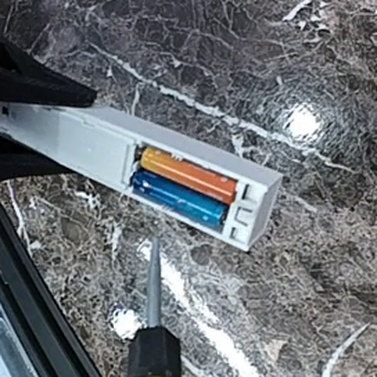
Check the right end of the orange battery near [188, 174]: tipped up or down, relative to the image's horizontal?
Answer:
down
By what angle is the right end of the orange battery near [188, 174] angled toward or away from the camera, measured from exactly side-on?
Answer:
21 deg toward
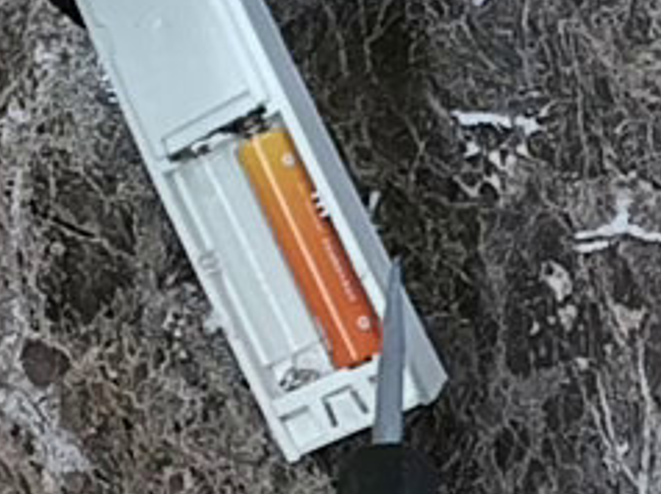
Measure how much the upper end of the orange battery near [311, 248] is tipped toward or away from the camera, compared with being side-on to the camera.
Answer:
3 deg away
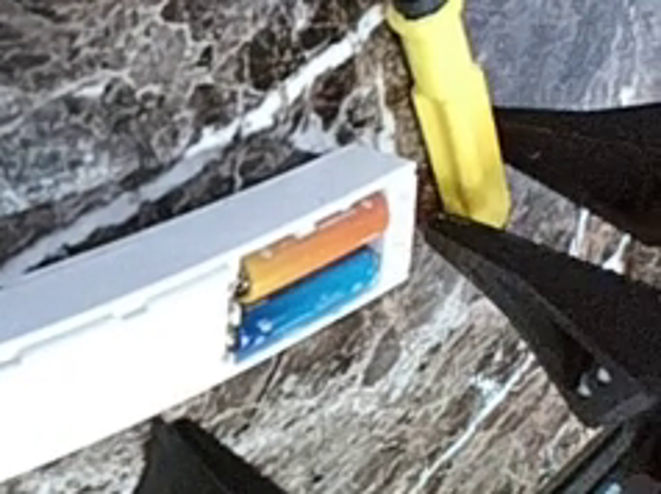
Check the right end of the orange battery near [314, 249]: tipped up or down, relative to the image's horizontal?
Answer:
up
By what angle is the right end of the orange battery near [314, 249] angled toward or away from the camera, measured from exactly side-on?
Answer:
42 deg away
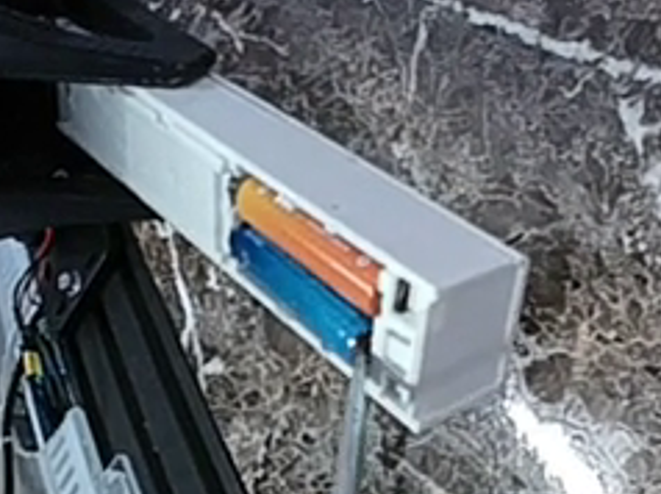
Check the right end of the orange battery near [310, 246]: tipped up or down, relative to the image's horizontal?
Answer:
down
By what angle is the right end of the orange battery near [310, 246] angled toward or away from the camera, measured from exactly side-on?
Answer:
43 deg toward
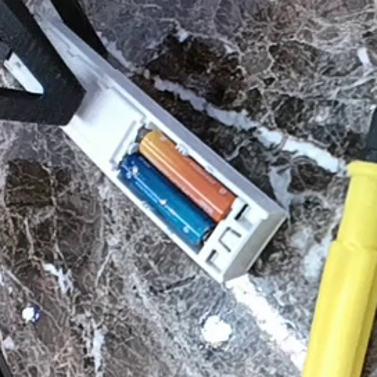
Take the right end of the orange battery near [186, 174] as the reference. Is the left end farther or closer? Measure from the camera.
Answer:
farther
